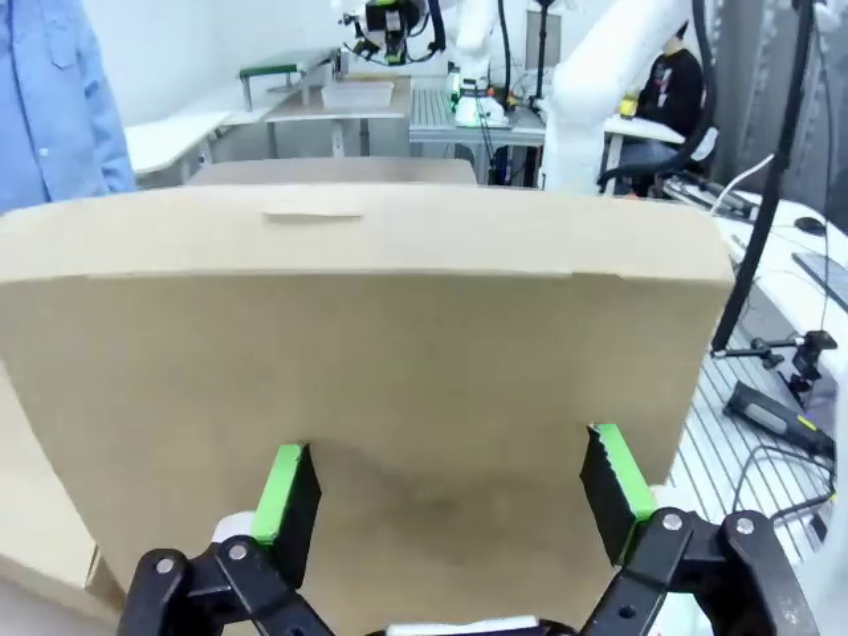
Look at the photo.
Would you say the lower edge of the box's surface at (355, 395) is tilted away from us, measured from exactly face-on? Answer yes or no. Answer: Yes
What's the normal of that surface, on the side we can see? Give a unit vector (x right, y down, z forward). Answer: [0.02, 0.45, -0.89]
